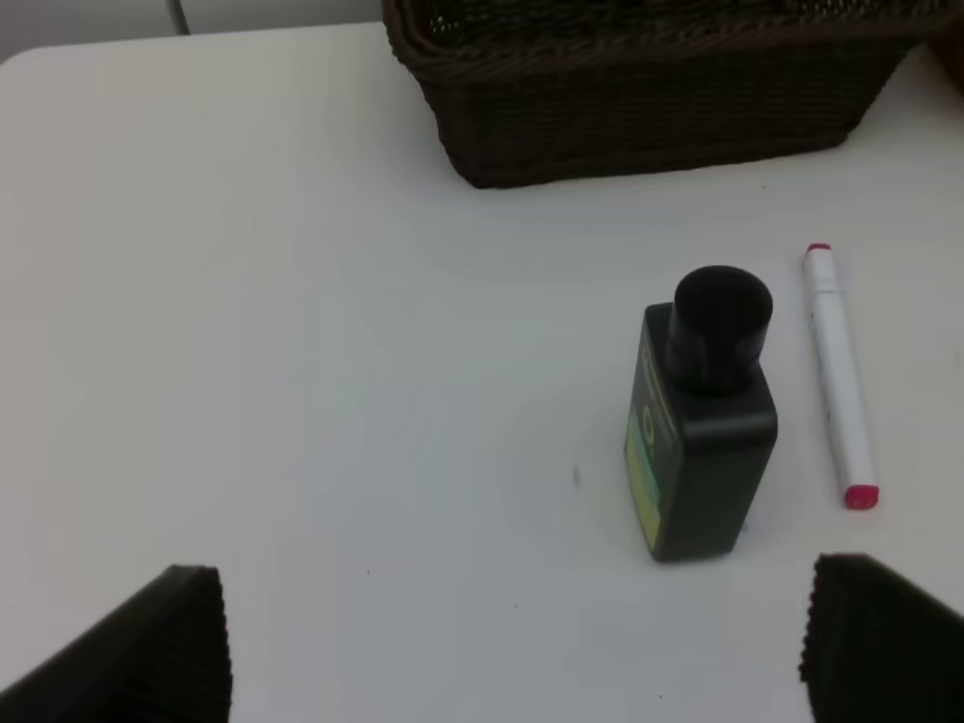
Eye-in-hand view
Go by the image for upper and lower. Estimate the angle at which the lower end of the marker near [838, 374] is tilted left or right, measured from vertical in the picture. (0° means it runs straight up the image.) 11 deg right
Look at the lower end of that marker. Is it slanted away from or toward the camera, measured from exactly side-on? Toward the camera
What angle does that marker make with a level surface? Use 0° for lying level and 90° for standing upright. 2 deg
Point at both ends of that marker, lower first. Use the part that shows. [863, 508] and [814, 244]
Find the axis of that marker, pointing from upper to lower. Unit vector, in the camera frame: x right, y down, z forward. x=-0.09, y=0.79, z=-0.61
